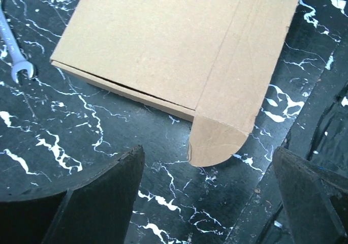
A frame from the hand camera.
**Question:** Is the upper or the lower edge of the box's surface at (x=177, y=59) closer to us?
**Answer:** the lower edge

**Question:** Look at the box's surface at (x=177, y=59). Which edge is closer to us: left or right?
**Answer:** the right edge

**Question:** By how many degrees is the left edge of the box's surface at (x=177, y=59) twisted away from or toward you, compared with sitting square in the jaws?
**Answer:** away from me by 6°

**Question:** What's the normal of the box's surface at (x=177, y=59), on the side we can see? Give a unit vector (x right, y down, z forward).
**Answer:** (-0.26, -0.18, -0.95)

